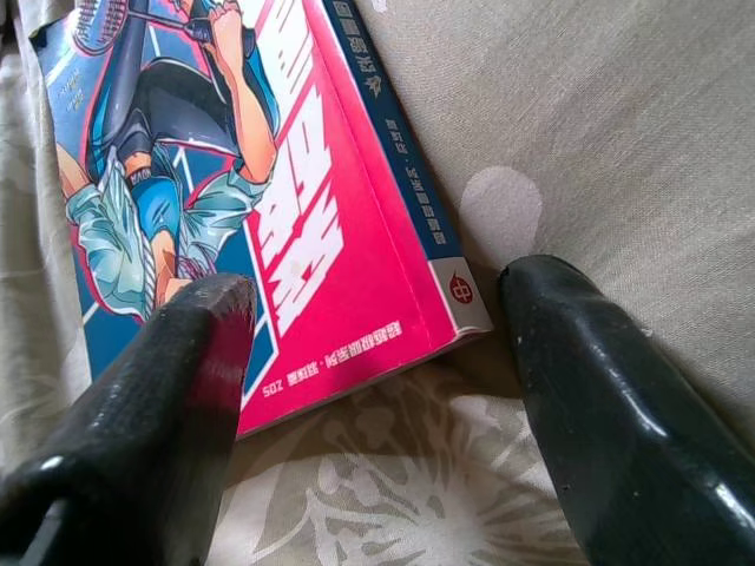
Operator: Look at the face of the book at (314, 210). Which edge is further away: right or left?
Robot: the left edge
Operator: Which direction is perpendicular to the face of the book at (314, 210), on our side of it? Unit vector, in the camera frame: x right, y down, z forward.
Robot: (-0.66, -0.02, -0.76)
